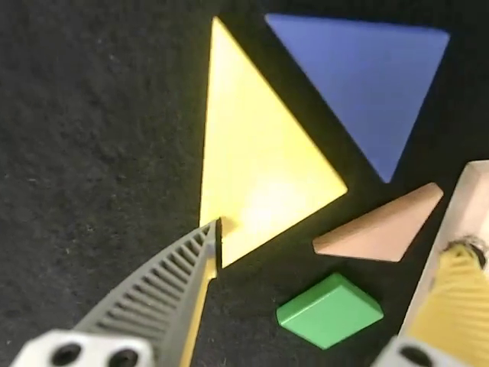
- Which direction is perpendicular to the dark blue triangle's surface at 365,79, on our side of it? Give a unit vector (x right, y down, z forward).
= (0.04, 0.57, -0.82)
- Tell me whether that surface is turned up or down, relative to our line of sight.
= down
